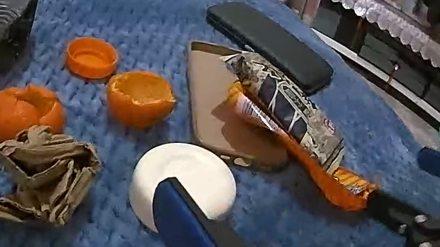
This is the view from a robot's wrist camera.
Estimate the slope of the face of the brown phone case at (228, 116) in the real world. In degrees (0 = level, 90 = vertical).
4°
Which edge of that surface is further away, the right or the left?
right
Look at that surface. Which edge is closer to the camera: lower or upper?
lower
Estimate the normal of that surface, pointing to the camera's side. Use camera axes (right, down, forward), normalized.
[0.32, -0.77, -0.55]
